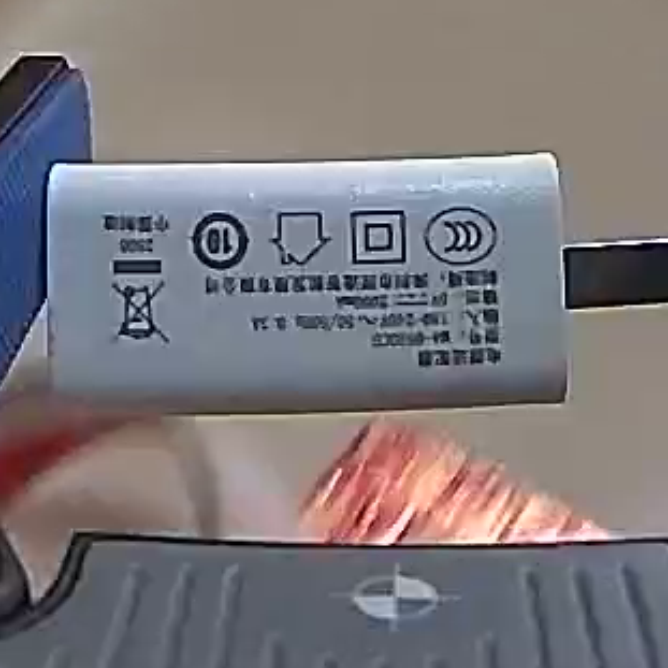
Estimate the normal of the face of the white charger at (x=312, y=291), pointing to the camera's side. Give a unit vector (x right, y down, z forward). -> x=-0.01, y=0.07, z=-1.00
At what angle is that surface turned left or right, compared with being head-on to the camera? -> left by 1 degree
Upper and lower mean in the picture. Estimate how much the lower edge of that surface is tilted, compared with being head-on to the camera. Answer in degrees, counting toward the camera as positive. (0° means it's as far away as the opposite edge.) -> -2
